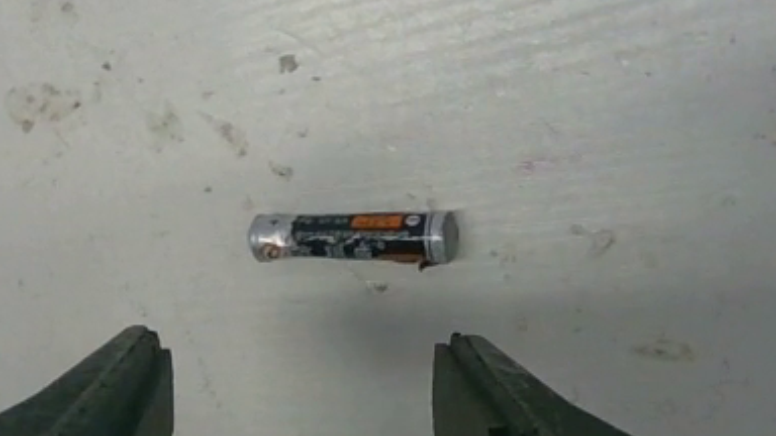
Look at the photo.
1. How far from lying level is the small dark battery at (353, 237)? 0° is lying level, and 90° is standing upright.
0°.
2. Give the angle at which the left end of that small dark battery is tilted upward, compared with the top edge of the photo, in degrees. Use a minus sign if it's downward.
0
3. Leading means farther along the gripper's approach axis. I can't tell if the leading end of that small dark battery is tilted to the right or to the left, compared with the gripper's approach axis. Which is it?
Left.
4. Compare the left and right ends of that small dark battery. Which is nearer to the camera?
The right end.
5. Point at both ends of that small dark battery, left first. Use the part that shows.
(249, 237) and (457, 238)
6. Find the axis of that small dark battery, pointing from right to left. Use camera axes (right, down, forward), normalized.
[-0.94, 0.00, 0.33]
